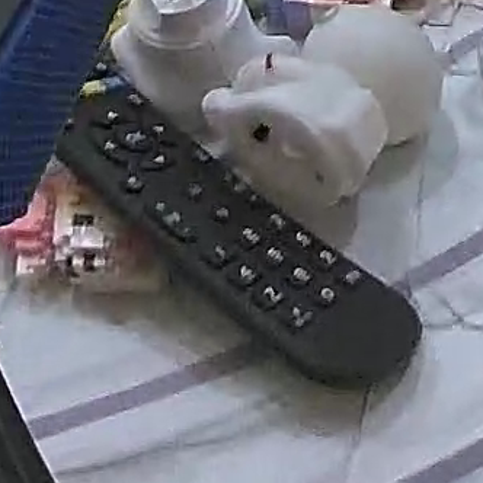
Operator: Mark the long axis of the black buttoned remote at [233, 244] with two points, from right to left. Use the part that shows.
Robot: [399, 370] and [79, 101]
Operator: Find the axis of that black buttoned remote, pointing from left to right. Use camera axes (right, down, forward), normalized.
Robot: (0.71, 0.64, -0.29)
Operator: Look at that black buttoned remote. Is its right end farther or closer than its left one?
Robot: closer
